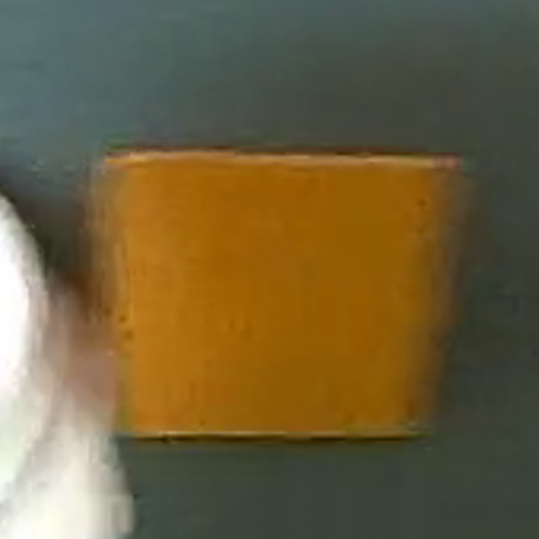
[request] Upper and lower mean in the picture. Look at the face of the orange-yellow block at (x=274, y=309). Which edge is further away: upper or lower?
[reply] the lower edge
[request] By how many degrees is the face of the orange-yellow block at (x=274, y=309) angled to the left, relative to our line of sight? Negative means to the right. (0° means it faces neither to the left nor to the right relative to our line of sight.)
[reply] 0
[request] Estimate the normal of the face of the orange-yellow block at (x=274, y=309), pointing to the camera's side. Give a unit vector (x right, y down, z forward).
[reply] (0.00, 0.76, -0.65)
